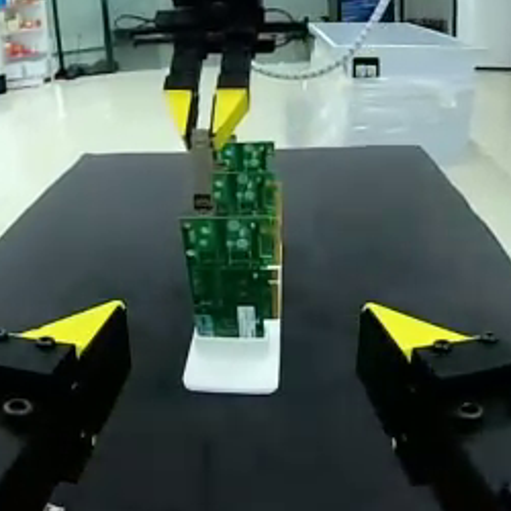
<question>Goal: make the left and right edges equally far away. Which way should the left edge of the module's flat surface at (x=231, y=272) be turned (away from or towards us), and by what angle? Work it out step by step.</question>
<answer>Normal (right, down, forward): (-0.01, 0.55, -0.83)
Result: turn it 4 degrees towards us</answer>
